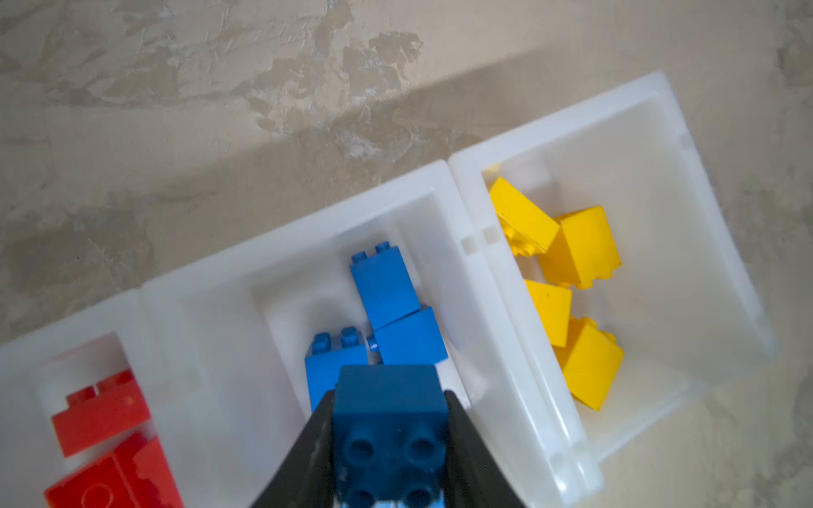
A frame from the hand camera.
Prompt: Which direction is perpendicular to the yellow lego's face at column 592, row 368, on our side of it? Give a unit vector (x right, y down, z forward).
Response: (0.25, -0.04, -0.97)

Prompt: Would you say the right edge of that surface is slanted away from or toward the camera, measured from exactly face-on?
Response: away from the camera

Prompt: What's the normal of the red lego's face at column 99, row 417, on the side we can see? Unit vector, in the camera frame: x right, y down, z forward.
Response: (0.17, -0.04, -0.98)

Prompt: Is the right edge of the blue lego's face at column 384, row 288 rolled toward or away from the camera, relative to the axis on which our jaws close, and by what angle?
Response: away from the camera by 8 deg

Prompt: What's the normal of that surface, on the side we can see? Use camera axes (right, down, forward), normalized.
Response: (0.19, -0.05, -0.98)

